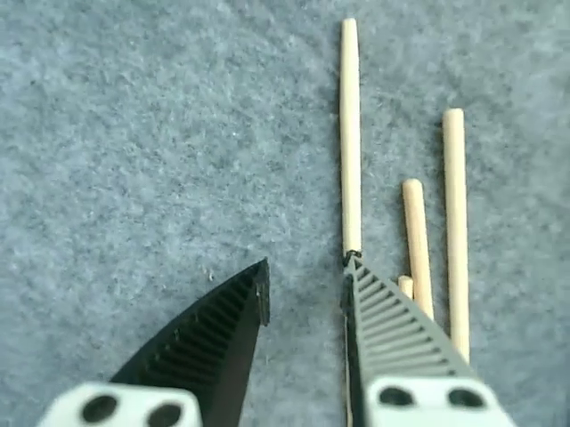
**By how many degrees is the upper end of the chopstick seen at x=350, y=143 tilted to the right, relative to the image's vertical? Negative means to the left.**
-1

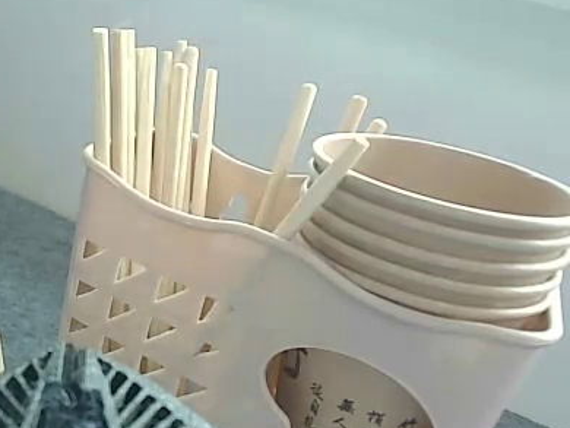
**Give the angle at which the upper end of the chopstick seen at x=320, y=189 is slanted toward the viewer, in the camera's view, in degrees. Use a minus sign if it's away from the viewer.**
24

